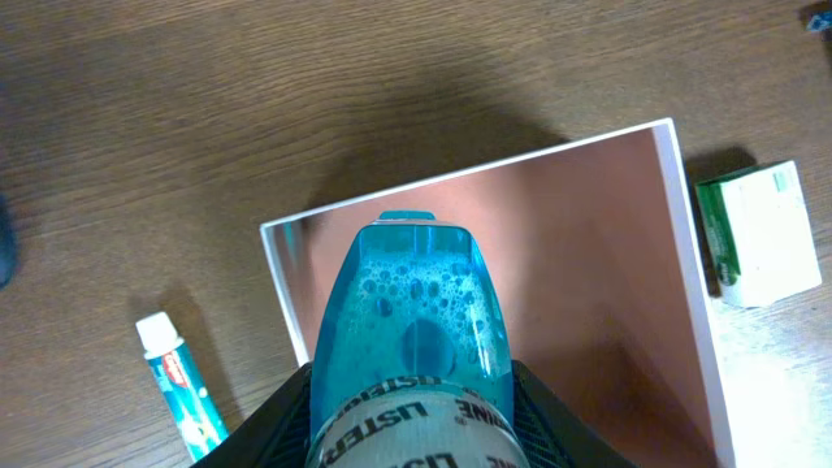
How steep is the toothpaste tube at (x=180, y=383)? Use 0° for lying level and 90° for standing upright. 2°
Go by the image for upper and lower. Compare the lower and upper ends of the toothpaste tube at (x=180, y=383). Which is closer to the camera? the upper end
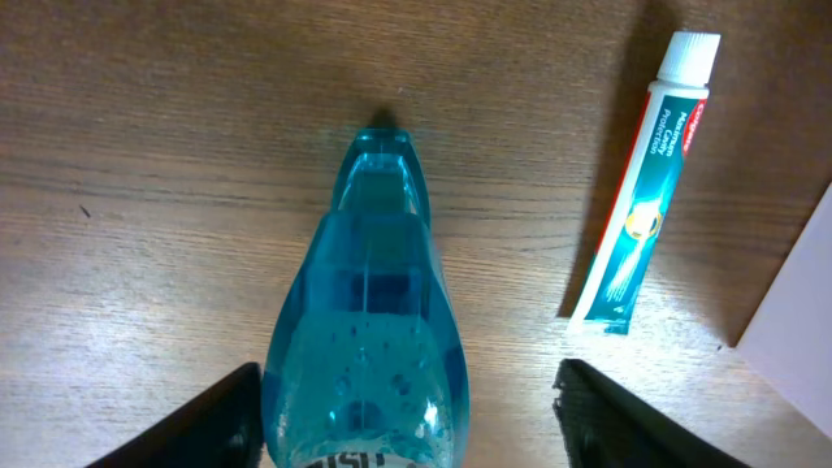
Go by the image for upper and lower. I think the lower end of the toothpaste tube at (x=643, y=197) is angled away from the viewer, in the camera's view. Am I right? yes
